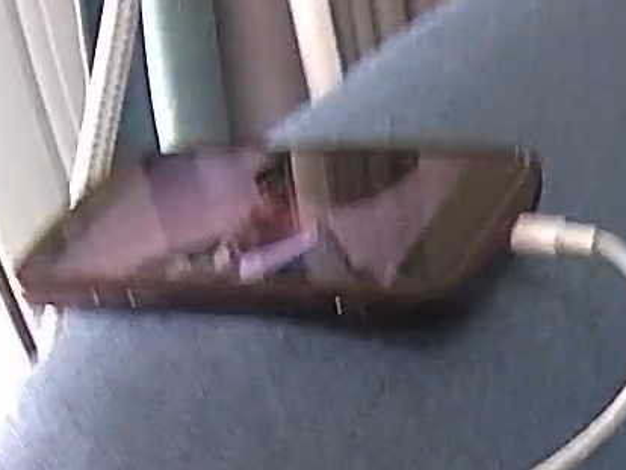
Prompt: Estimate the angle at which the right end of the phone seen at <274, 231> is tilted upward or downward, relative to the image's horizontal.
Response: Up by 3 degrees.

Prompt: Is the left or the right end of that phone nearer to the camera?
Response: Right.

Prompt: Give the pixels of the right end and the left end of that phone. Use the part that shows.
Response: <537, 224> and <17, 255>

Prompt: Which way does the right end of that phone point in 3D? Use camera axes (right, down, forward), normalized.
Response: x=0.91, y=-0.01, z=-0.41

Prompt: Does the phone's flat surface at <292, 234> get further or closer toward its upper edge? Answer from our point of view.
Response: Further.

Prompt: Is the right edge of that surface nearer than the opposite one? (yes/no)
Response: Yes.

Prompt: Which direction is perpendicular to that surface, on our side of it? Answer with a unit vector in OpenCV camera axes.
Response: x=-0.23, y=-0.82, z=-0.52

